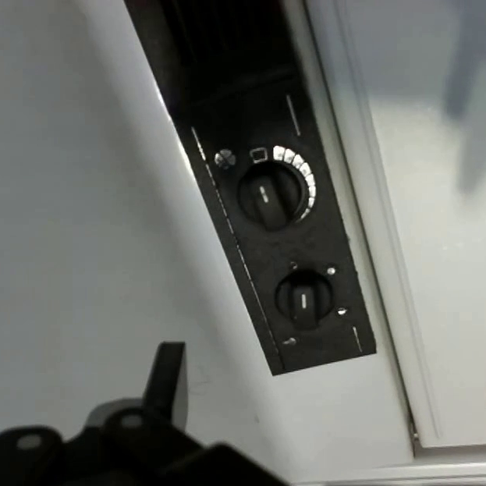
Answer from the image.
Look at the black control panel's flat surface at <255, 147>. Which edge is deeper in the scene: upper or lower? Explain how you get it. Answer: Normal (right, down, forward): (-0.03, 0.44, -0.90)
Result: lower
